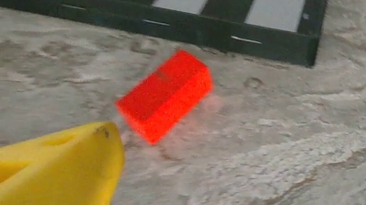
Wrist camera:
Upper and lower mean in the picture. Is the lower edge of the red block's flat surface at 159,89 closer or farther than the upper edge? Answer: closer
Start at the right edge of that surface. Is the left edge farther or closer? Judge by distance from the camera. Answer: farther
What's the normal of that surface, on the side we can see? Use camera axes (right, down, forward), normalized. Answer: x=-0.18, y=-0.51, z=-0.84
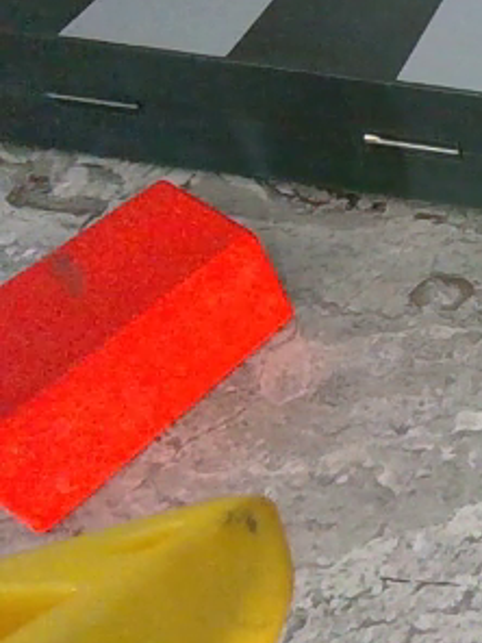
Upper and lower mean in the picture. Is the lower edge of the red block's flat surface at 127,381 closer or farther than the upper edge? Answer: farther
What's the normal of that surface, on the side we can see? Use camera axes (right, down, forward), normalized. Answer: x=0.60, y=0.44, z=-0.67
